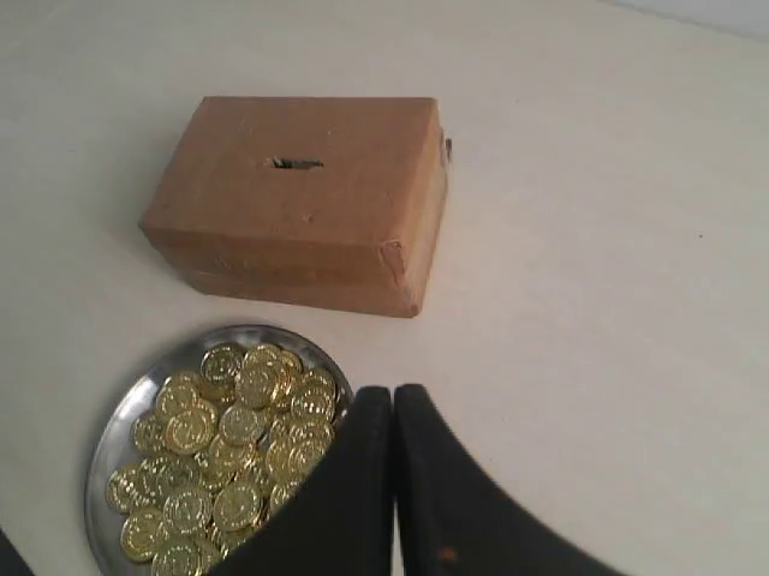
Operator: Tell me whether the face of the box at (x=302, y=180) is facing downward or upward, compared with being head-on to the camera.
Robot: Upward.
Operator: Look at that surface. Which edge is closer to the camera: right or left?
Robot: The right edge.
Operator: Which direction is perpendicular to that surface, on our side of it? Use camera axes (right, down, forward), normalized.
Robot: (-0.22, -0.48, -0.85)
